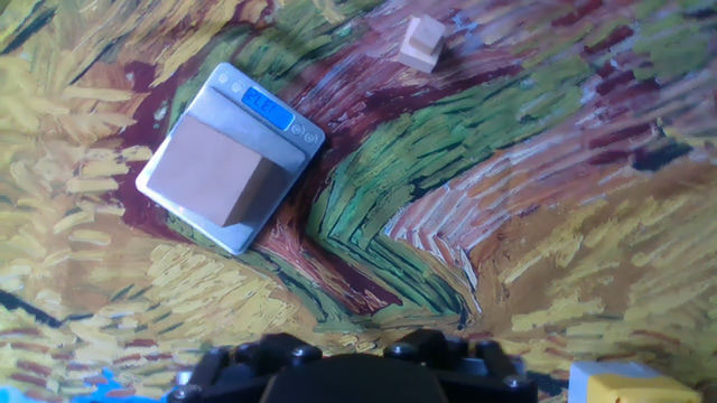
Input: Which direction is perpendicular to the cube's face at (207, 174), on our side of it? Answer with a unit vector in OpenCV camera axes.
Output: x=0.03, y=0.02, z=-1.00
